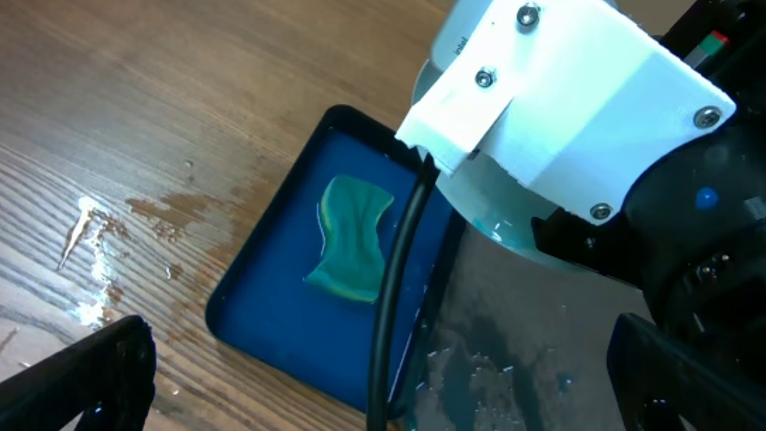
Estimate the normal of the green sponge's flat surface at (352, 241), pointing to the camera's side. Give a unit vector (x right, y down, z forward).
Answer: x=0.32, y=-0.38, z=-0.87
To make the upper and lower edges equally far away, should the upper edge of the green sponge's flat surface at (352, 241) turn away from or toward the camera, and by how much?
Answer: Turn it 20 degrees toward the camera
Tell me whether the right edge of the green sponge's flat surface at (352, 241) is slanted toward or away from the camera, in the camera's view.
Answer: Away from the camera
